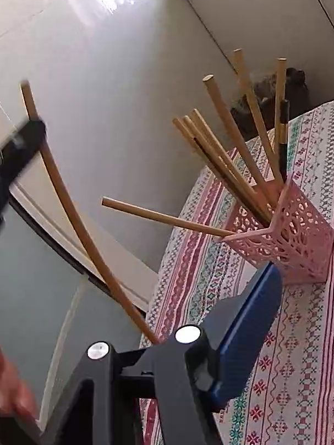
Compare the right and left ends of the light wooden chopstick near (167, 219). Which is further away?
Right.
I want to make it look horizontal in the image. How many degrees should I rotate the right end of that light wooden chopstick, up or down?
Turn it up by 15 degrees.
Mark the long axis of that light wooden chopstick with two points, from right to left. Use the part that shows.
(234, 236) and (101, 200)
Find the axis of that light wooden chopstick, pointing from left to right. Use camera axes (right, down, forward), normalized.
[0.96, 0.22, 0.18]
